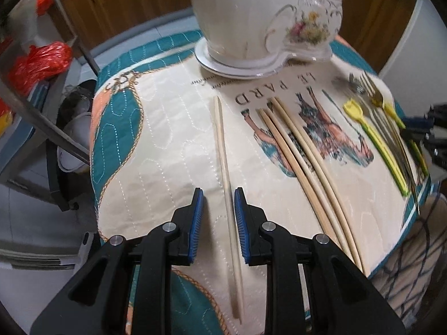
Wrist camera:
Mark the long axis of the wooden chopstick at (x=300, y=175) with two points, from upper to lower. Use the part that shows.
(x=259, y=109) and (x=333, y=244)

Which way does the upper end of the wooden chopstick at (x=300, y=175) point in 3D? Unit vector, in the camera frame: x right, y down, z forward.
x=-0.42, y=-0.86, z=0.29

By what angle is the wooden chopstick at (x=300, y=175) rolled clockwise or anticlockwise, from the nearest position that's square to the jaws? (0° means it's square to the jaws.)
anticlockwise by 30 degrees

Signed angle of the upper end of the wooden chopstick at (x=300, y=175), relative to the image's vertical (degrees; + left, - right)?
29

